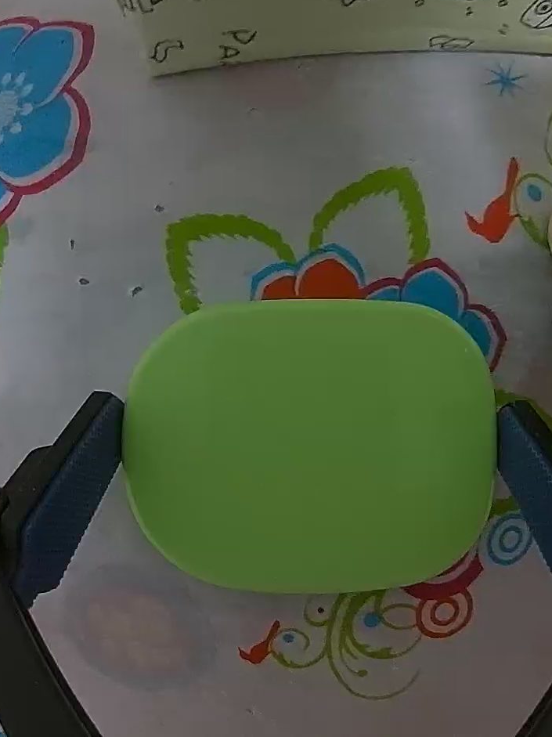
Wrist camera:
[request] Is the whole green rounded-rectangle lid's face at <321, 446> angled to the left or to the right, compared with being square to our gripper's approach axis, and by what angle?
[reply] to the left by 1°
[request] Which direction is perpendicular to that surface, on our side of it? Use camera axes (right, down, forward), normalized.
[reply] (-0.06, -0.02, -1.00)
